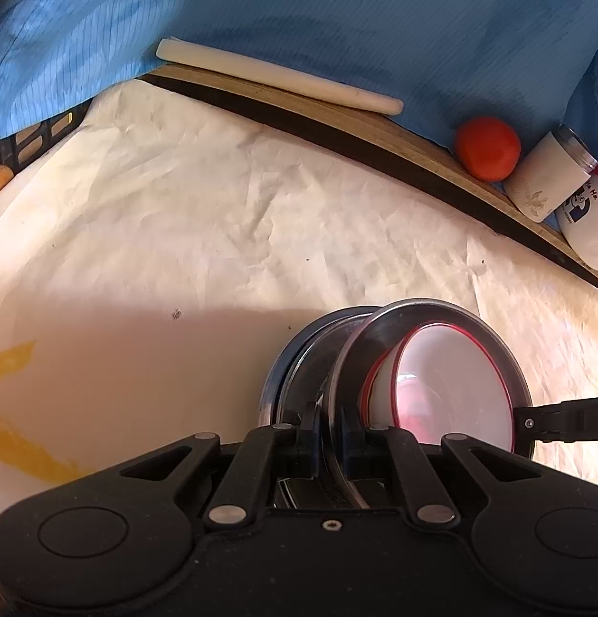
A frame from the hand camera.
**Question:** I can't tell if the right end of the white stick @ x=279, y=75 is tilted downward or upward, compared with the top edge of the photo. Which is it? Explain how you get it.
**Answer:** Ends: right x=398, y=118; left x=156, y=51
Result: Downward.

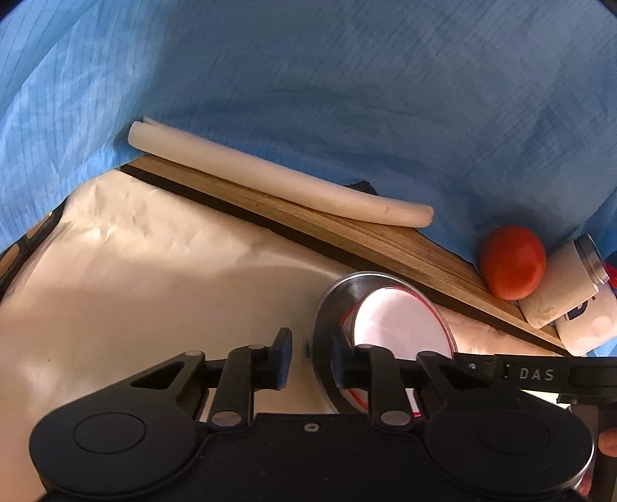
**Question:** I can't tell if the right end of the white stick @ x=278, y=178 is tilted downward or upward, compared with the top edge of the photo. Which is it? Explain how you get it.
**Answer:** Ends: right x=426, y=234; left x=127, y=138
Result: Downward.

